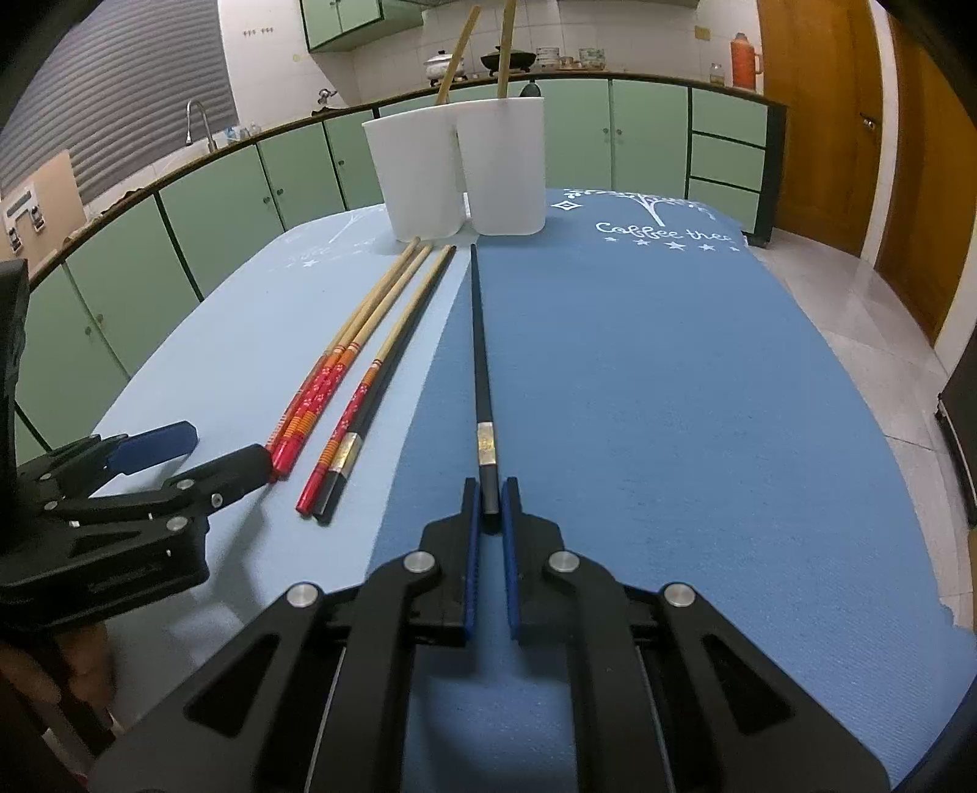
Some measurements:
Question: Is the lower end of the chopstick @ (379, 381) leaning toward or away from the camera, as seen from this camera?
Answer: toward the camera

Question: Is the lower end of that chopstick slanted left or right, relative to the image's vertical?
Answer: left

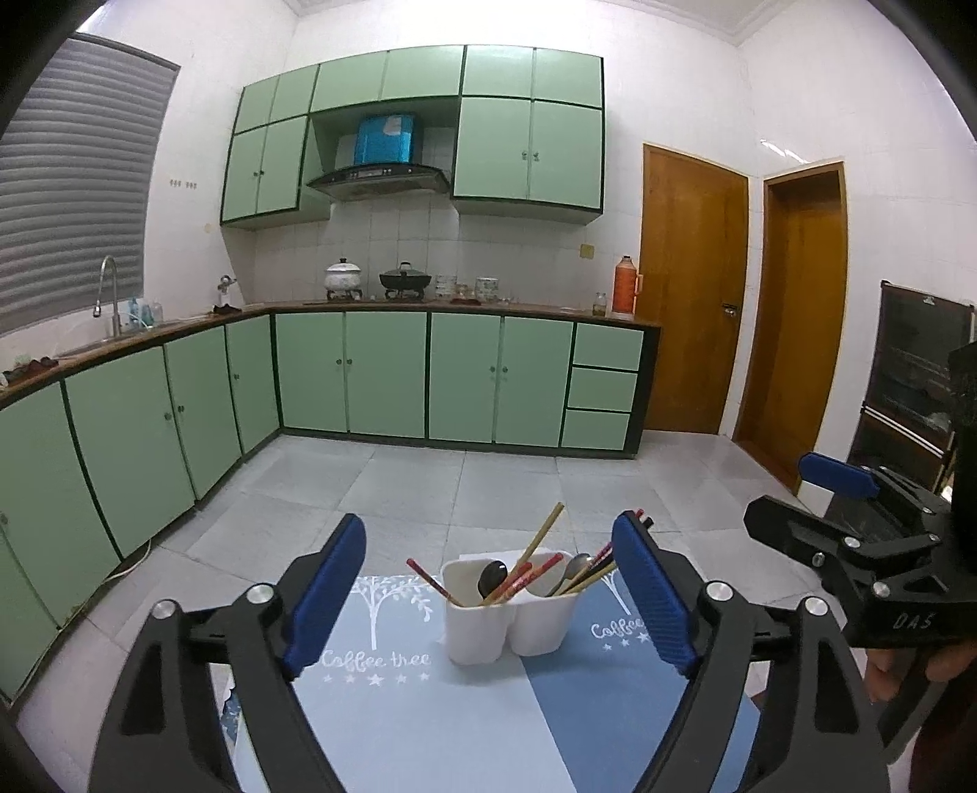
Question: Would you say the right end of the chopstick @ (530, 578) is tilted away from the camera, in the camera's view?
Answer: nope

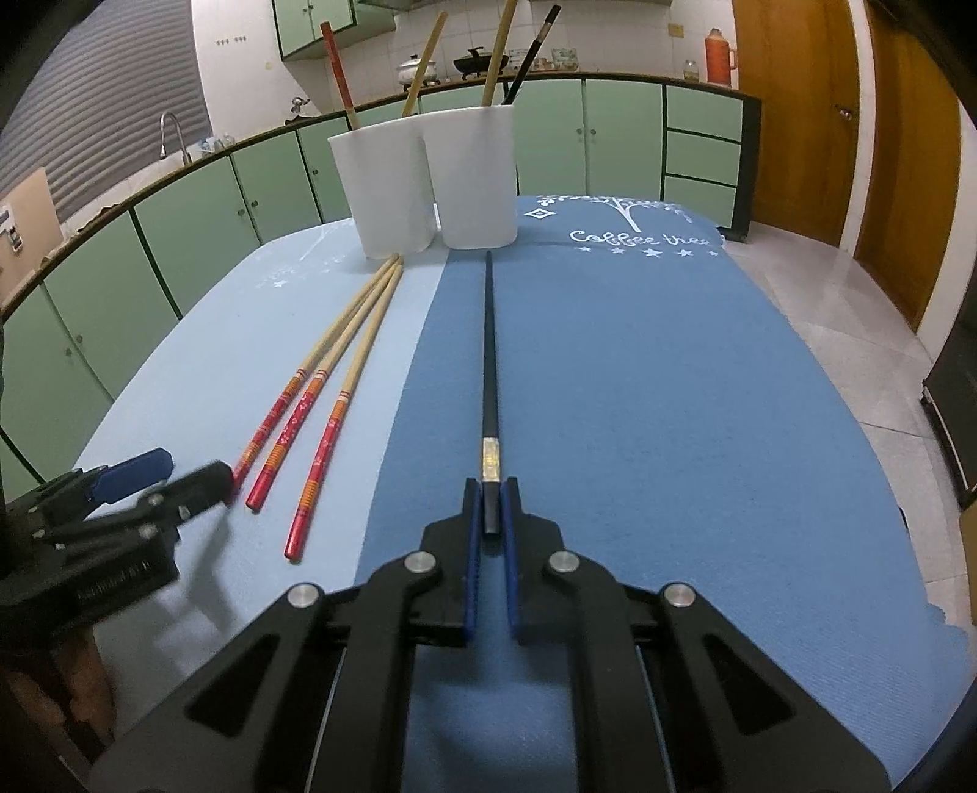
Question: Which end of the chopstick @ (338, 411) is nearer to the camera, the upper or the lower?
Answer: the lower end

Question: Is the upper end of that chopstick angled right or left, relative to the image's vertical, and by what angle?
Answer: 21 deg right

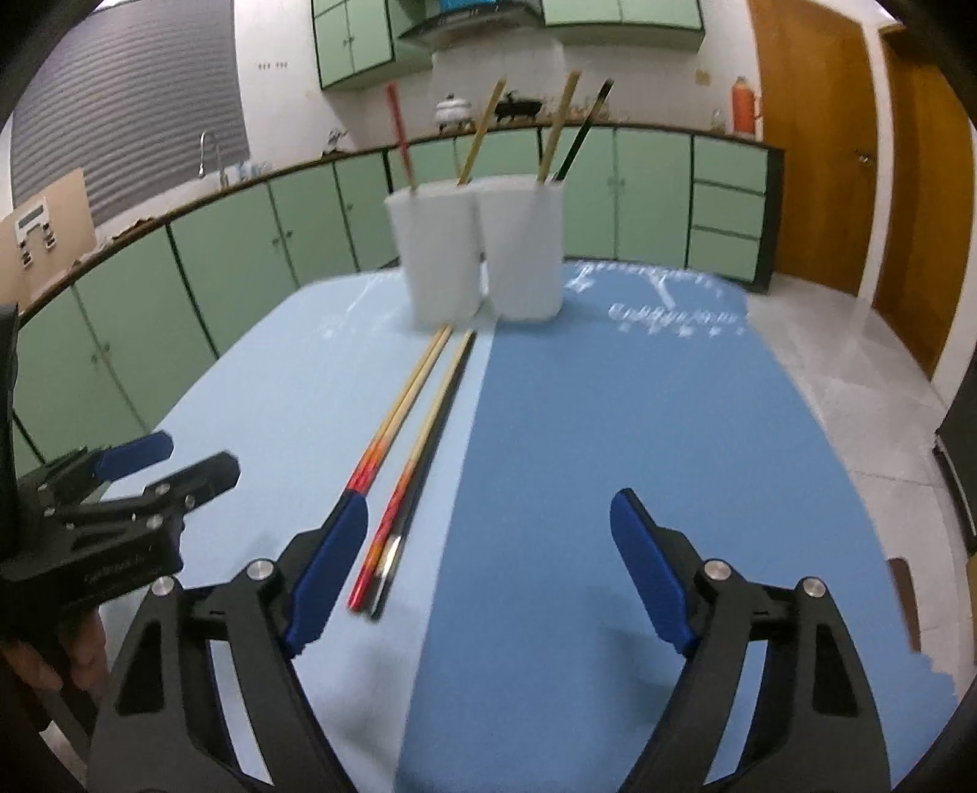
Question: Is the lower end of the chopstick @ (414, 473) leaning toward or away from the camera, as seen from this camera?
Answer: toward the camera

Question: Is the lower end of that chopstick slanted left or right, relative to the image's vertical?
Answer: left

